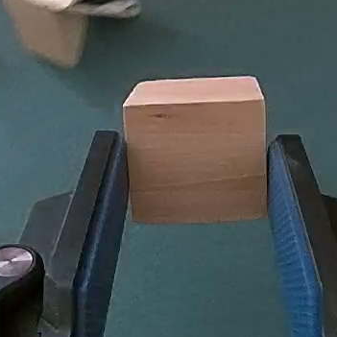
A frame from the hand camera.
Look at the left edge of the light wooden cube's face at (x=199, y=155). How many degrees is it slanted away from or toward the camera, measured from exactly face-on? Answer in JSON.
{"direction": "away", "degrees": 2}
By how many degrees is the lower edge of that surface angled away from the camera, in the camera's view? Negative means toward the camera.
20
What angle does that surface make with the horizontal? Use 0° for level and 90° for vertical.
55°
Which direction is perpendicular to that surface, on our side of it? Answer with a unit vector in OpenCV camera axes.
[-0.08, 0.37, -0.93]
